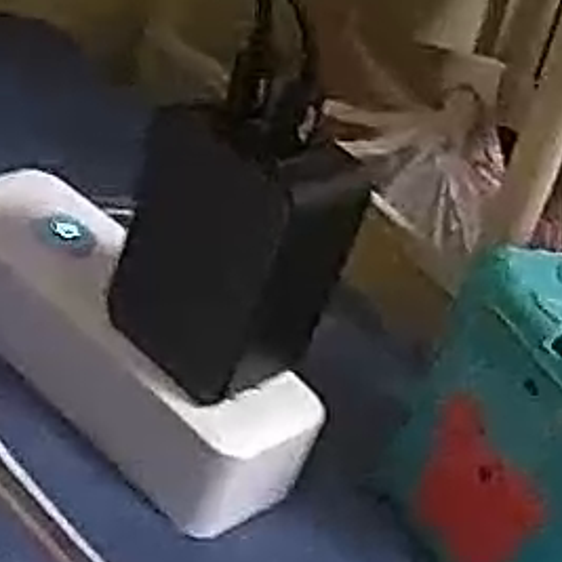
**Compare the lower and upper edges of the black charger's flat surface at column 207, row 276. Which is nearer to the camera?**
The upper edge.

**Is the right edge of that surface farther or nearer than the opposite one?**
Nearer.

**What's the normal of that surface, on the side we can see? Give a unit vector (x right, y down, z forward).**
(-0.52, 0.29, -0.80)

